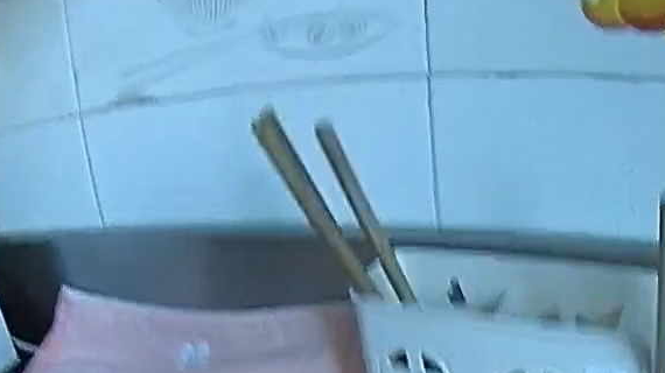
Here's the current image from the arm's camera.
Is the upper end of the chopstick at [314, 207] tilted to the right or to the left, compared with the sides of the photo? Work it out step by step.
Ends: upper [256, 112]; lower [373, 301]
Result: left
